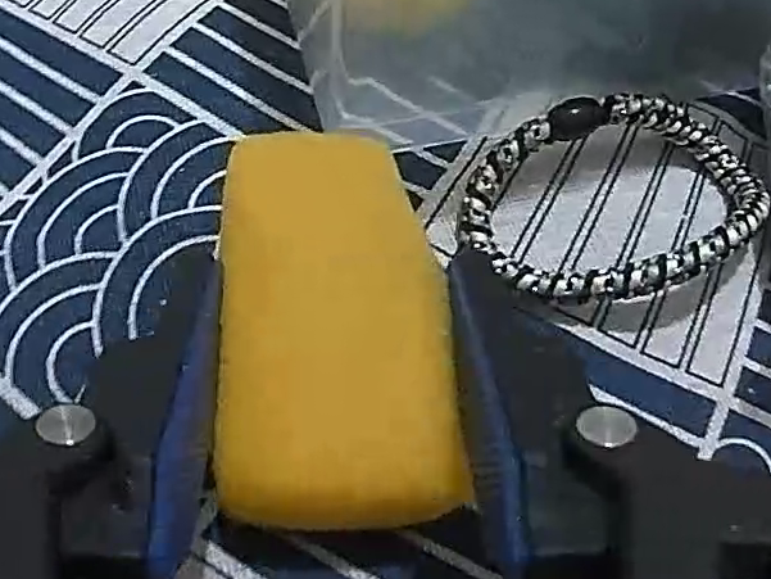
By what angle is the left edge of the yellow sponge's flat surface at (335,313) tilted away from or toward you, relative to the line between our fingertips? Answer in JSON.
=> {"direction": "toward", "degrees": 1}
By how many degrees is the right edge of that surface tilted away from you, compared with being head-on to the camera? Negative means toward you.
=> 1
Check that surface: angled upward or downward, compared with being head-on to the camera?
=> up
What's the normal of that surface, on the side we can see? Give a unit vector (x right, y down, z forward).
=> [0.07, -0.51, -0.86]
